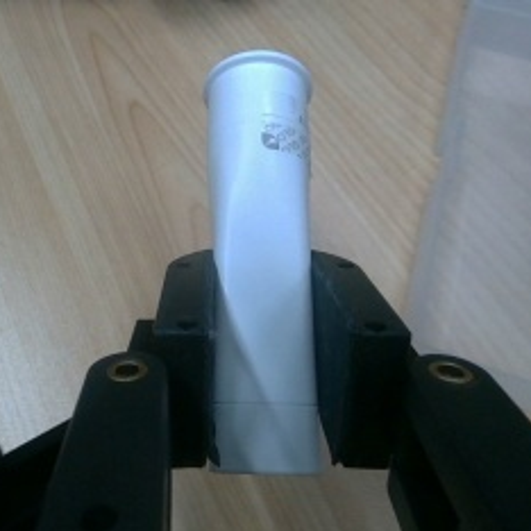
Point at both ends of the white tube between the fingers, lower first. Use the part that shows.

(x=268, y=472) and (x=258, y=50)

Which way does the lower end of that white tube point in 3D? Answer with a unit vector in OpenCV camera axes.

x=0.02, y=0.95, z=-0.32

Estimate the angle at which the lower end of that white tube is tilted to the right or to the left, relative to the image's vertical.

1 degree right

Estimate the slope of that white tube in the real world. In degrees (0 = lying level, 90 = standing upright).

11 degrees

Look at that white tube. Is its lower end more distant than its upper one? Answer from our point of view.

No

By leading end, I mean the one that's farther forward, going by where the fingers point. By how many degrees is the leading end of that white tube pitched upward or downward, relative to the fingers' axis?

54 degrees up

